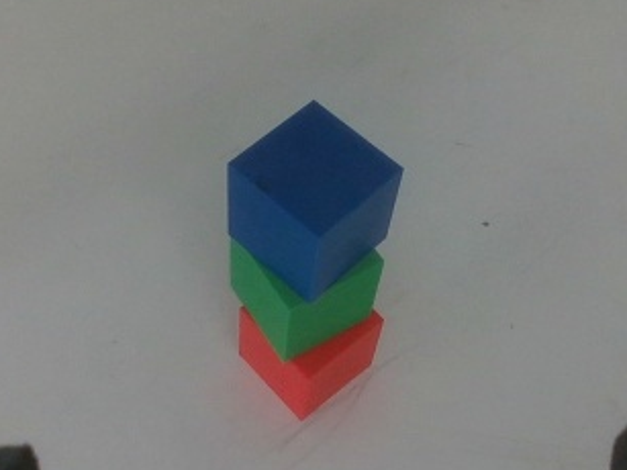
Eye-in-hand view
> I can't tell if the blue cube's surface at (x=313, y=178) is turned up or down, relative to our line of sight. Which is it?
up
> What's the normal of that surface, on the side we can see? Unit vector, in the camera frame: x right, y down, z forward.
x=0.03, y=-0.55, z=-0.84
